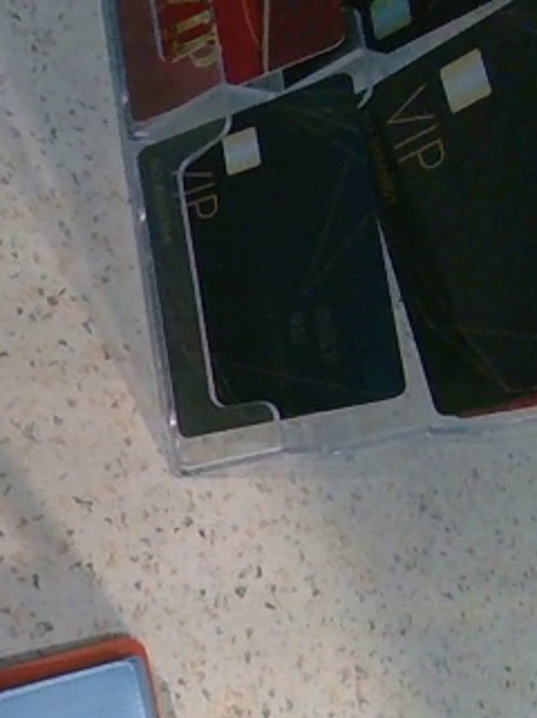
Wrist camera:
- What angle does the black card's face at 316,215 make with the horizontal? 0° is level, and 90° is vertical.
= 64 degrees
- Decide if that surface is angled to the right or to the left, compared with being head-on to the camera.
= left
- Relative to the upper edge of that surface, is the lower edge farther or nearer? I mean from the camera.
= nearer
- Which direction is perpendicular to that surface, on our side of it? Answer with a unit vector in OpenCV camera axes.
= [-0.22, -0.16, -0.96]
